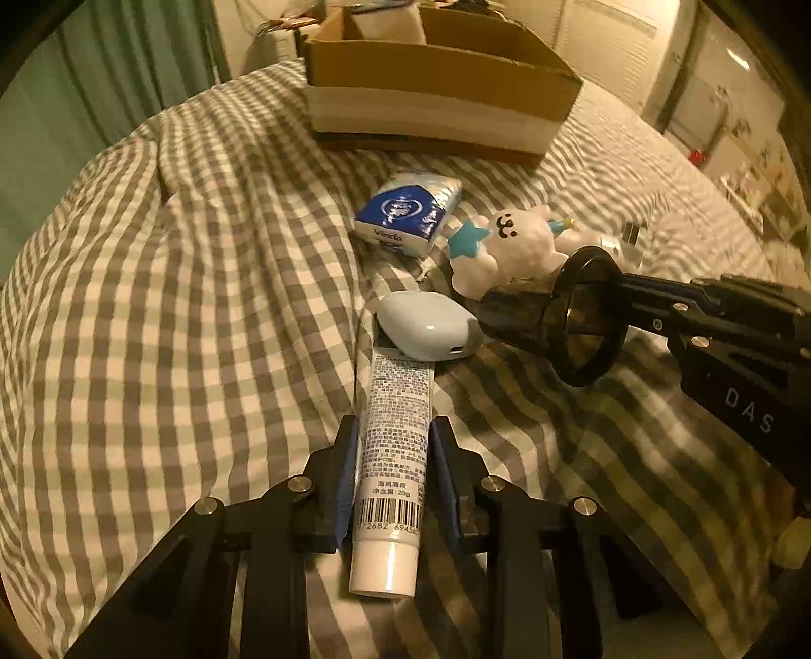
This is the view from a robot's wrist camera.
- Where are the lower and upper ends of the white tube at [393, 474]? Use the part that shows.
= [378, 596] and [406, 350]
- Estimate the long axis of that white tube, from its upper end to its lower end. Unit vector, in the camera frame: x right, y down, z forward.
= (-0.08, 0.77, -0.63)
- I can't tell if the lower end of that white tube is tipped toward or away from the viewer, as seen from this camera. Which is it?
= toward
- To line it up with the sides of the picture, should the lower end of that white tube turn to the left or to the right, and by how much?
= turn it right by 6 degrees
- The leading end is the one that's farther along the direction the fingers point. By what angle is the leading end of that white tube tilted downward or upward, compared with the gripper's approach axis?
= up by 37 degrees
